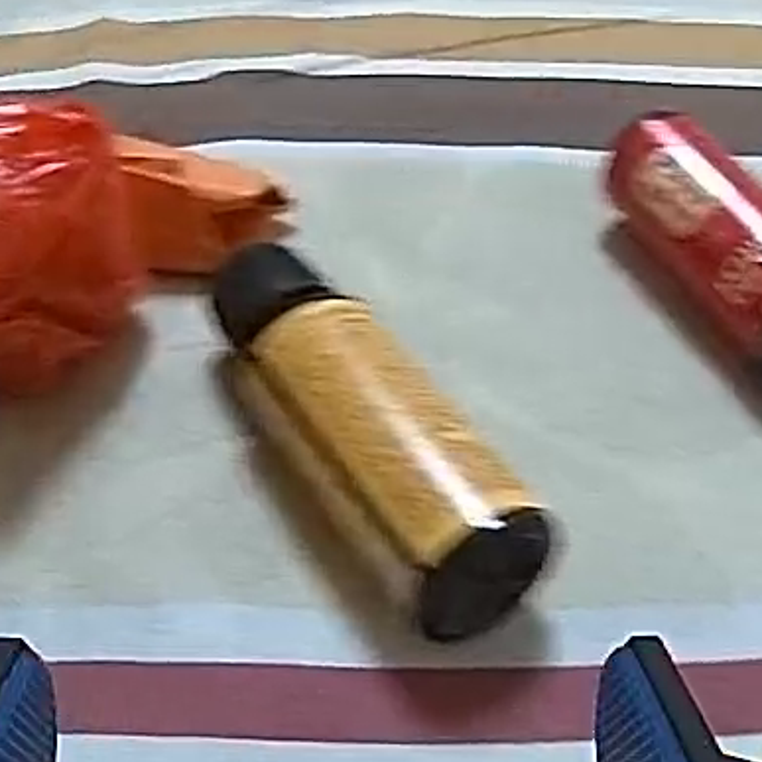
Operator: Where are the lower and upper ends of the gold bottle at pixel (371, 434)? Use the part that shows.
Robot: (523, 606) and (219, 262)
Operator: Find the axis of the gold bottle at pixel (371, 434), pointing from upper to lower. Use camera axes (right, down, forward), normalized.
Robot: [0.53, 0.57, -0.63]
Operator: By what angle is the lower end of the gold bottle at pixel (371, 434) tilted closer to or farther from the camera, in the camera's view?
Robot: 39 degrees closer to the camera
